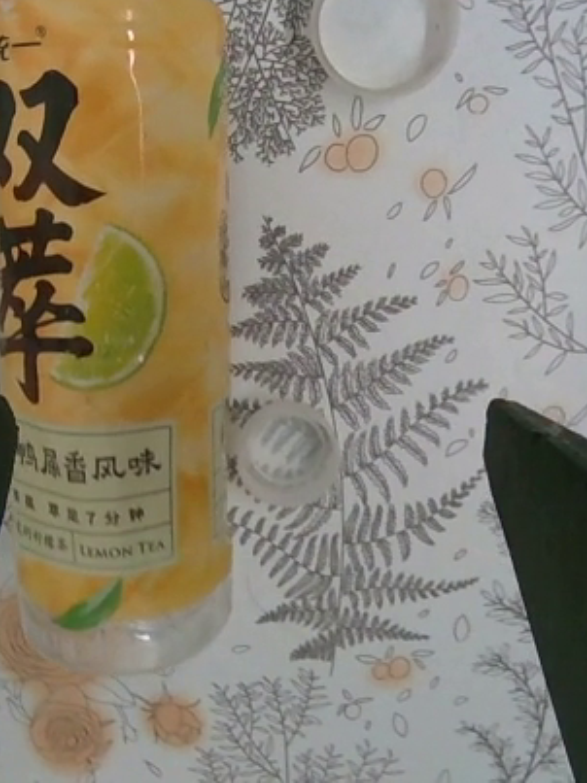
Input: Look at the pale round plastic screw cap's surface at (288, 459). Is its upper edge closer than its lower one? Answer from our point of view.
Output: yes
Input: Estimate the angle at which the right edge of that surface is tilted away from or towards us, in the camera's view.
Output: 5 degrees away
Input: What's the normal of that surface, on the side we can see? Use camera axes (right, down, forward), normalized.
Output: x=0.09, y=0.33, z=-0.94
